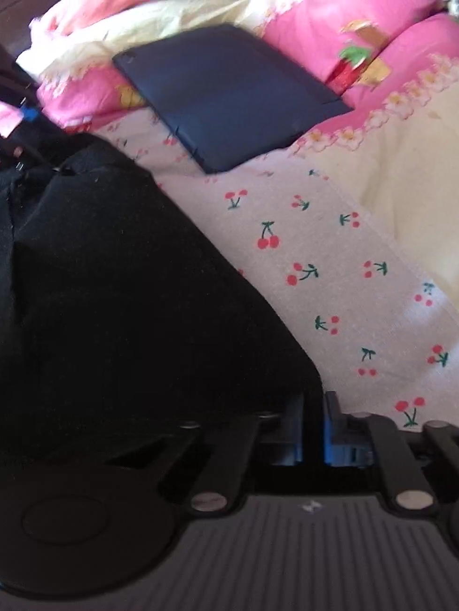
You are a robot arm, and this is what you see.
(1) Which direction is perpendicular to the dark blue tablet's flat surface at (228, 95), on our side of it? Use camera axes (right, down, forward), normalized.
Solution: [-0.04, -0.34, -0.94]
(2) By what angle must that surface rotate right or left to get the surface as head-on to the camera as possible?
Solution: Turn it right by 1 degree.
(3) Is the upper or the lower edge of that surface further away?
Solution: The upper edge.
